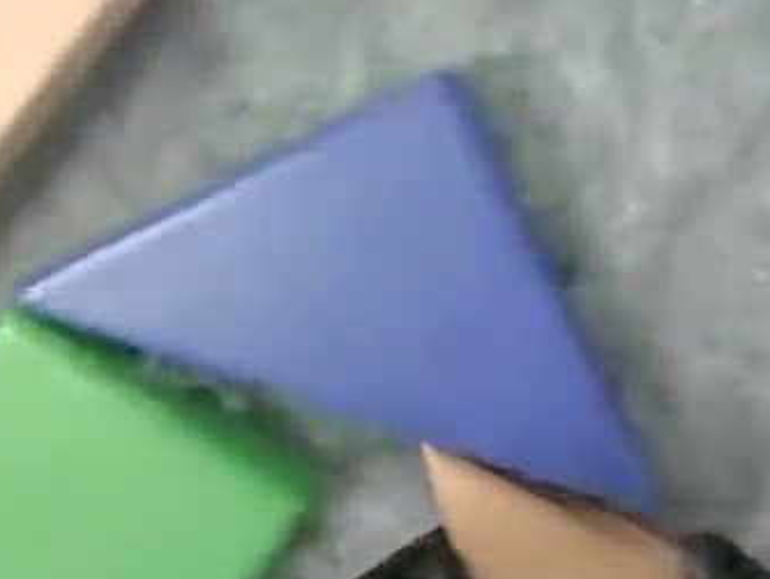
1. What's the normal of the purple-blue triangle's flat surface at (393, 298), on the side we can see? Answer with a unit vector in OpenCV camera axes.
x=-0.13, y=0.29, z=-0.95
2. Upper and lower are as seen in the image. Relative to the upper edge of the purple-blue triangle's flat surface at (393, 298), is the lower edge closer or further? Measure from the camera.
further
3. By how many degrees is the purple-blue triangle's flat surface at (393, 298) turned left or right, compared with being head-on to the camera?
8 degrees left
